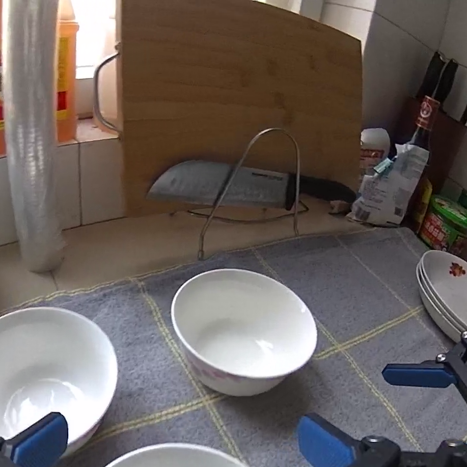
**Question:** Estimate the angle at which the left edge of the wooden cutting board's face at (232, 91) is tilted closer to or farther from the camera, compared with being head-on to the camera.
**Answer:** 36 degrees closer

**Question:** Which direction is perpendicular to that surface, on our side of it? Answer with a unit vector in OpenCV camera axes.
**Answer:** (0.58, 0.24, -0.78)

